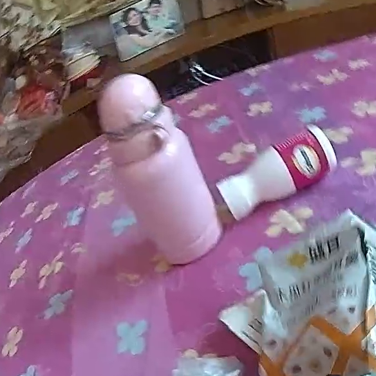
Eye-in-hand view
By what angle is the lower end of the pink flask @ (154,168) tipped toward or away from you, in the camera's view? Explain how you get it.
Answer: Ends: lower (199,257); upper (118,76)
Axis, upper to lower (right, down, forward): [0.41, 0.81, 0.41]
Result: away by 21 degrees
